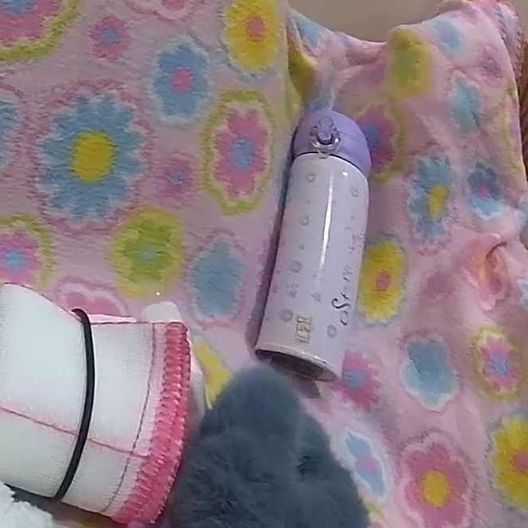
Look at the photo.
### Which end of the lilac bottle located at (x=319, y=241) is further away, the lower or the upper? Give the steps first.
Ends: upper (x=326, y=109); lower (x=299, y=373)
Axis, lower to upper (right, down, forward): (0.19, -0.91, 0.36)
Result: upper

